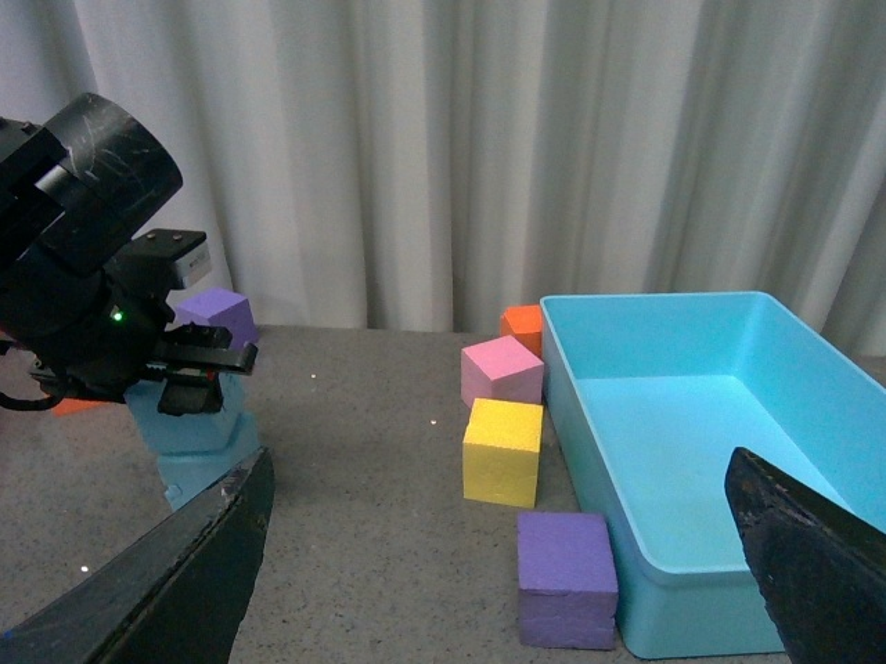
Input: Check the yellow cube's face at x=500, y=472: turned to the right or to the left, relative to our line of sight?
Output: left
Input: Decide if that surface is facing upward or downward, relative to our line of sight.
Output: down
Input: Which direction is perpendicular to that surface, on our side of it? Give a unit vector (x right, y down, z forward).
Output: x=-0.23, y=0.48, z=-0.84
